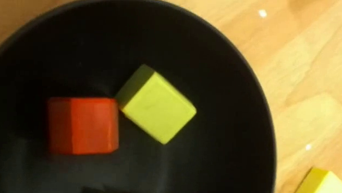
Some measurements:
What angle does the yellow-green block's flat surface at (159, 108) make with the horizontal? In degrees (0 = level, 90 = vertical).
26°
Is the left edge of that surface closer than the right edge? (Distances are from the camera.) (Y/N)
Y
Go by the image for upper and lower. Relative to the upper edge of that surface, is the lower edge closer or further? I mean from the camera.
further
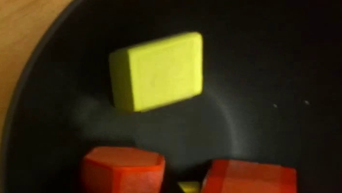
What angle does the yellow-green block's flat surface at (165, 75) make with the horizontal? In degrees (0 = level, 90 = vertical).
15°
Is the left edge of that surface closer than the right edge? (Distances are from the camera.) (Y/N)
Y
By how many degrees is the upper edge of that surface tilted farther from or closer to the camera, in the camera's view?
7° closer to the camera
